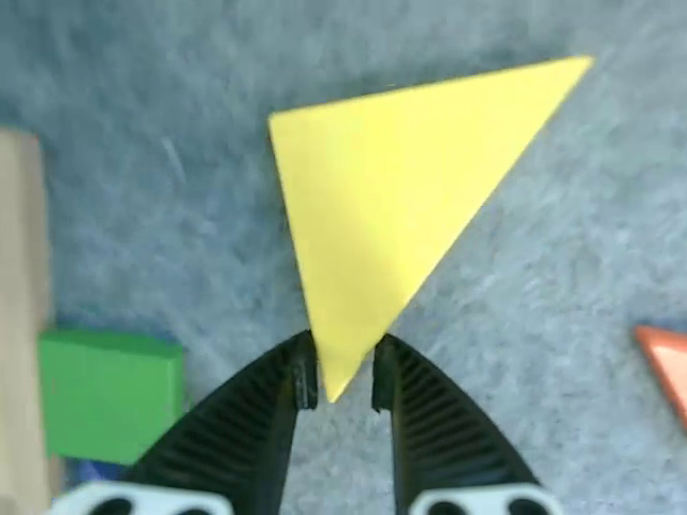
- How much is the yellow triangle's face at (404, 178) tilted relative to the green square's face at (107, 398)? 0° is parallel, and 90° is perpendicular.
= 2°.
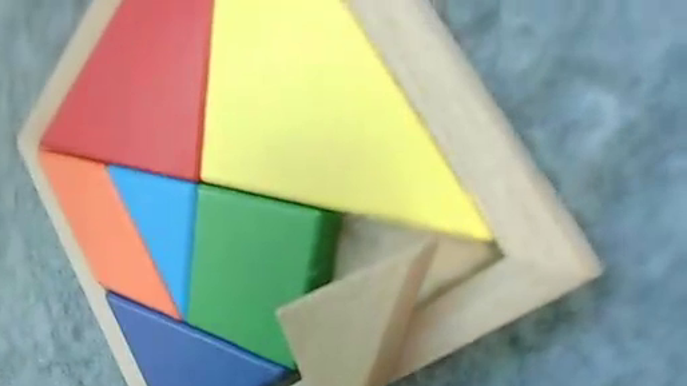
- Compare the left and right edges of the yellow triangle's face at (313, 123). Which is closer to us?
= Right.
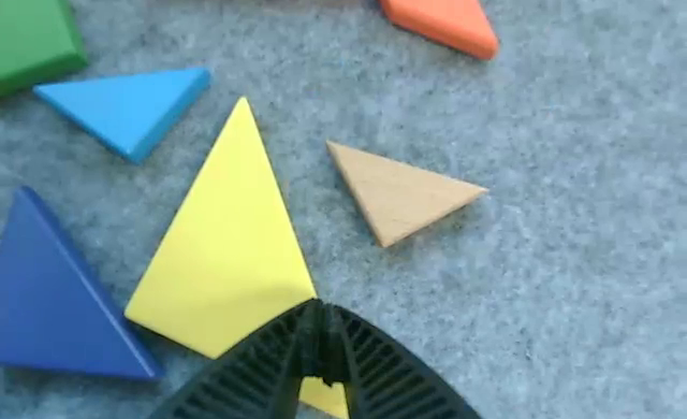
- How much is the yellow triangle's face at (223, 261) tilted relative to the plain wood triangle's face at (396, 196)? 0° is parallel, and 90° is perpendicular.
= 1°.
